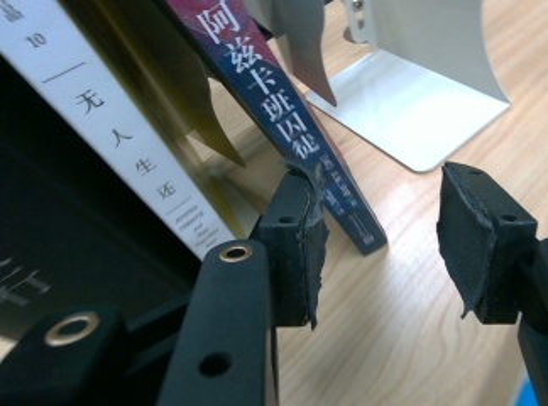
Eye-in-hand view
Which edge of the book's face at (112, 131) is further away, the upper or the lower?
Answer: lower
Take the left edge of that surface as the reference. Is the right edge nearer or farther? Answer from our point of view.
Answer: farther
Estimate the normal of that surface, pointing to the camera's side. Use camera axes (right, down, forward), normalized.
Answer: [0.57, 0.47, -0.67]
